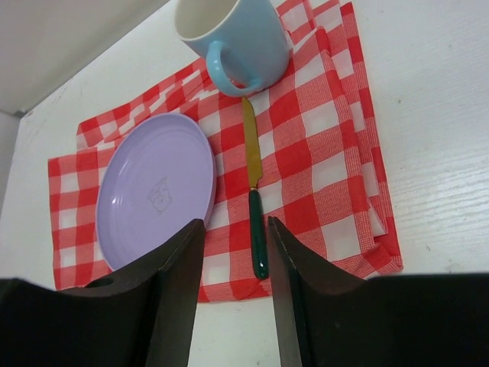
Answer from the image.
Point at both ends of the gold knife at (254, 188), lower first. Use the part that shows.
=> (260, 279) and (248, 97)
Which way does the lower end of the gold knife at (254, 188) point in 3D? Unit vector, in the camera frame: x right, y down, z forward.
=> x=0.05, y=0.92, z=-0.40
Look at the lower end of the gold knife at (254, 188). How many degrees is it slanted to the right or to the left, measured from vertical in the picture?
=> 4° right
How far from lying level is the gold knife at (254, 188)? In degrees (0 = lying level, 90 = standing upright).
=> 4°
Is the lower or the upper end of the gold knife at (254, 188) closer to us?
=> Lower
